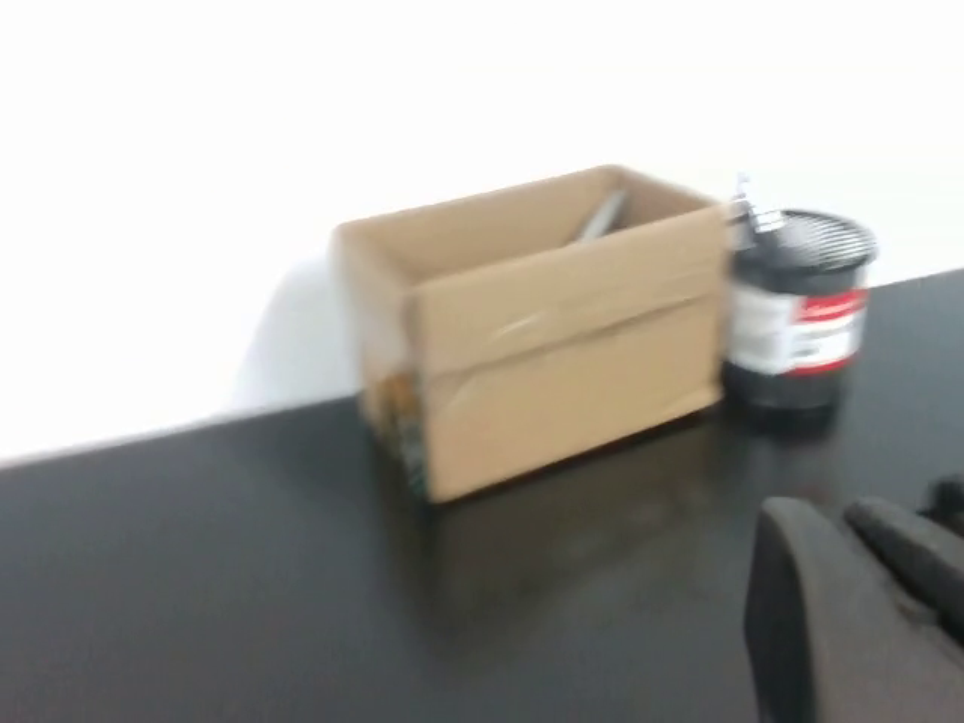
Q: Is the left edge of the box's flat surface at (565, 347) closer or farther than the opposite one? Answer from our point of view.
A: closer
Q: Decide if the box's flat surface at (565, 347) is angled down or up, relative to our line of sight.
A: down
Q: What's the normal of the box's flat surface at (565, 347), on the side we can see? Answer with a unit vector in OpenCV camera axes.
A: [0.48, 0.45, -0.75]
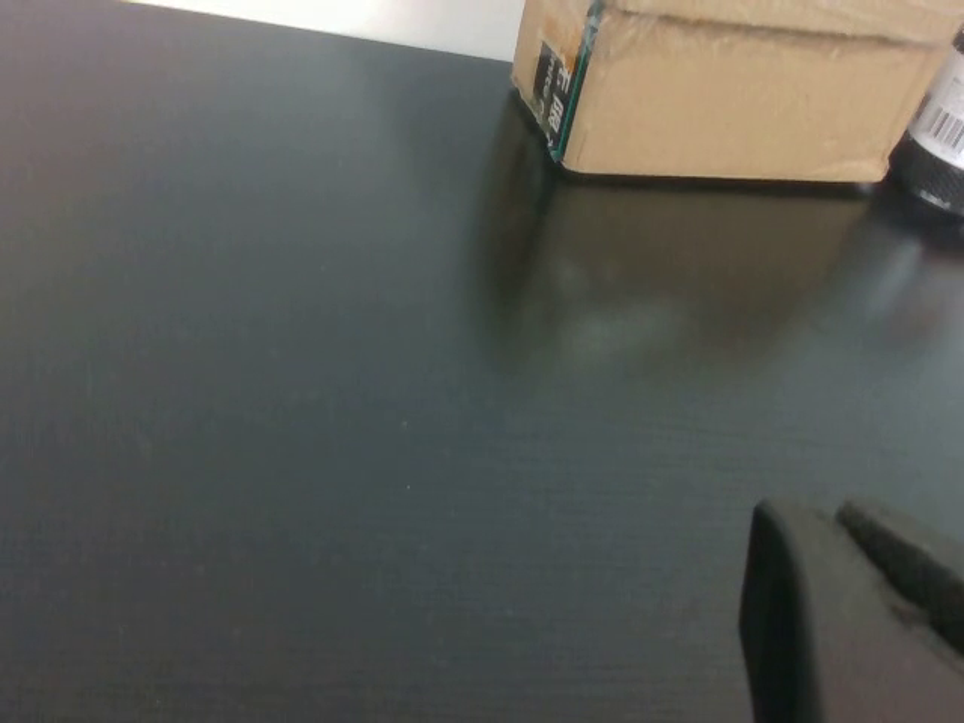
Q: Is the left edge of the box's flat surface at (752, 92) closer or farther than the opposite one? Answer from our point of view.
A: closer
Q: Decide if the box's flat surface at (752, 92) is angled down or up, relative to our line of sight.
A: down
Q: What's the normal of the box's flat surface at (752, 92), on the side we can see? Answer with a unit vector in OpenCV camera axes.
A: [0.27, 0.70, -0.66]
